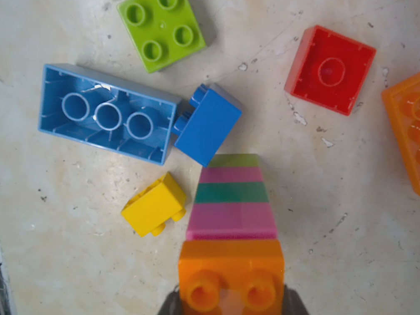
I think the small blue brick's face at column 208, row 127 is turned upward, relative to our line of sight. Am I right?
no
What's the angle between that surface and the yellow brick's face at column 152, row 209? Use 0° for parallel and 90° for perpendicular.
3 degrees
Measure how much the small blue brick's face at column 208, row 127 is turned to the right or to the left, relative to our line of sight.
0 degrees
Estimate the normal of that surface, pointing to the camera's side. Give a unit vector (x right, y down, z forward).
x=0.00, y=0.33, z=-0.94
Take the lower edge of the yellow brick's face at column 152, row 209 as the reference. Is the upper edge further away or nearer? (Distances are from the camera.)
nearer
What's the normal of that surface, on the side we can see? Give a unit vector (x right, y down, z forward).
x=-0.04, y=0.31, z=-0.95
